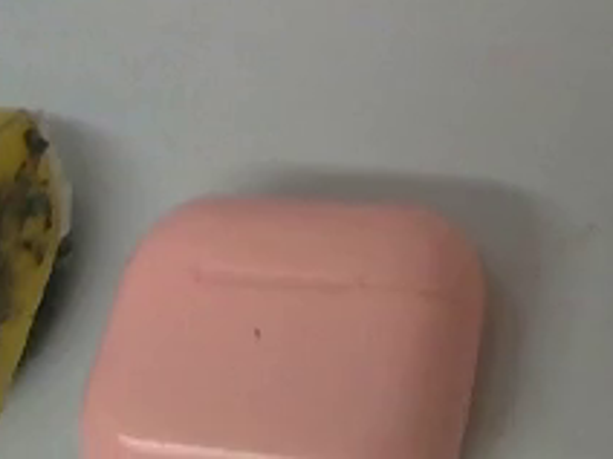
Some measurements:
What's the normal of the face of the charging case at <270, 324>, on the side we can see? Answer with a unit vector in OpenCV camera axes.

(-0.39, -0.32, -0.86)

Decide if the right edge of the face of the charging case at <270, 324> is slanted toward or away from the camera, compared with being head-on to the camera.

Toward the camera

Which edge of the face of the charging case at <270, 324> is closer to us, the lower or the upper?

The lower edge

